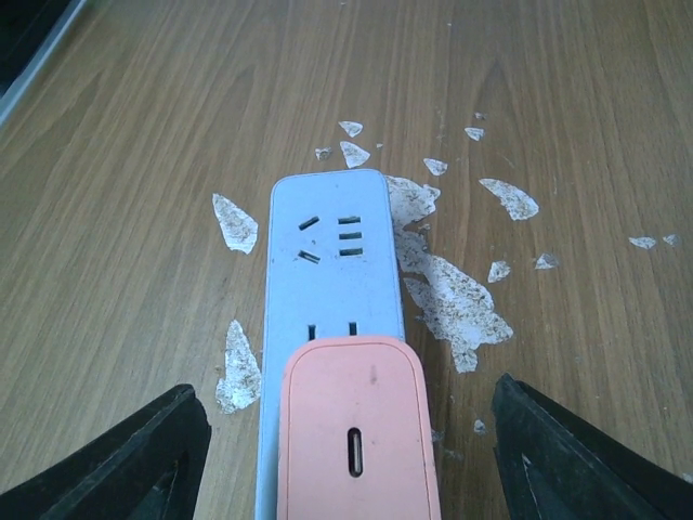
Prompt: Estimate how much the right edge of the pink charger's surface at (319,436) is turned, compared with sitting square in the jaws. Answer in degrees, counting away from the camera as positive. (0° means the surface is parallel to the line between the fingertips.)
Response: -4

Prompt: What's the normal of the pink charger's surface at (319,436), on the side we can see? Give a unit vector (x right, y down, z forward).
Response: [-0.09, -0.46, -0.89]

